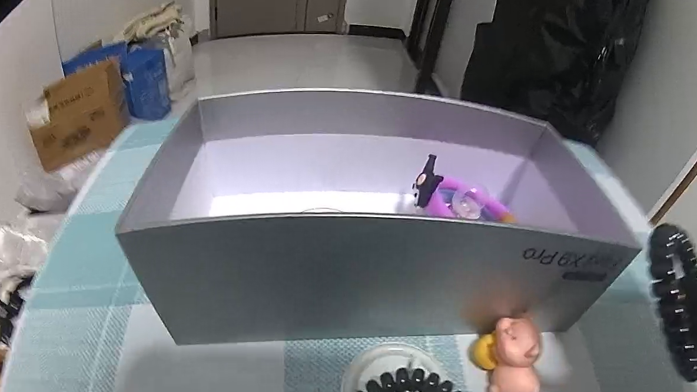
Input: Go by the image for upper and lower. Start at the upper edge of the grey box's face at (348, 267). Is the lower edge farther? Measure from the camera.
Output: yes
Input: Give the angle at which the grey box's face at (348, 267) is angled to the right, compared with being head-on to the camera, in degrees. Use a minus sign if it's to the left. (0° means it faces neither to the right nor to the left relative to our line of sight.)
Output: 6
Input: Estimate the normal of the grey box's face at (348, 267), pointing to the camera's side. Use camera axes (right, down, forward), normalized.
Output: [0.06, 0.59, -0.80]
